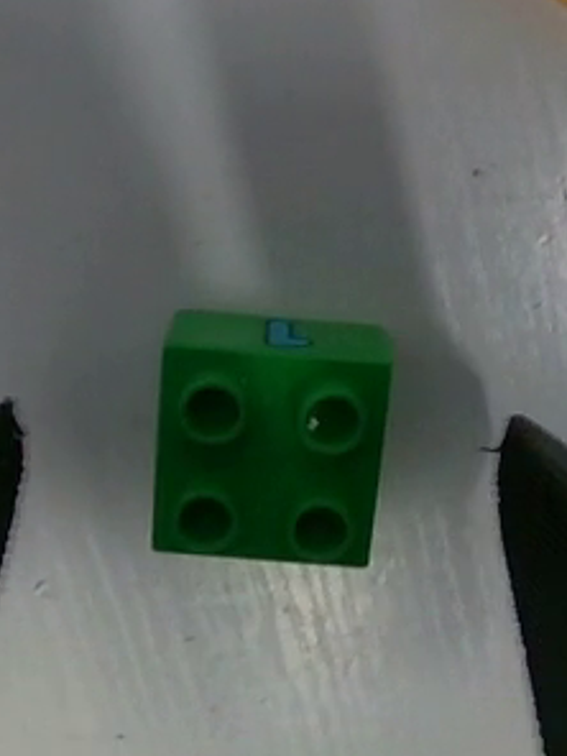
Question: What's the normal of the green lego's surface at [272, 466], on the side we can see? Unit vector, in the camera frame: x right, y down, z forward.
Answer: x=-0.01, y=0.29, z=-0.96

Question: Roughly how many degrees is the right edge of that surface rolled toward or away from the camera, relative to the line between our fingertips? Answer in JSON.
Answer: {"direction": "away", "degrees": 1}

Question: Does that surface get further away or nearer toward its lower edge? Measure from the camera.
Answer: further away

